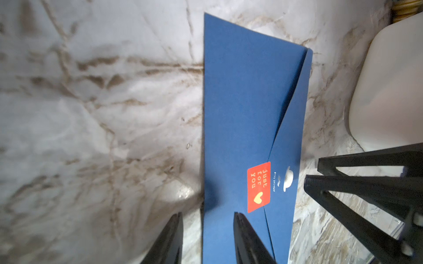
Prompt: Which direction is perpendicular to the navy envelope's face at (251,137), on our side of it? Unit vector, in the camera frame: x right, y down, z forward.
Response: (0.46, 0.11, -0.88)

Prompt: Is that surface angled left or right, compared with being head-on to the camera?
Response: Right.

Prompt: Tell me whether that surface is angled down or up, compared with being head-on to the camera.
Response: Down.

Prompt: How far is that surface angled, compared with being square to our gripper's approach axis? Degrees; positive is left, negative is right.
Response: -28

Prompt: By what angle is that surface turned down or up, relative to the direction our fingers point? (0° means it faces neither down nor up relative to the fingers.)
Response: Up by 18°.

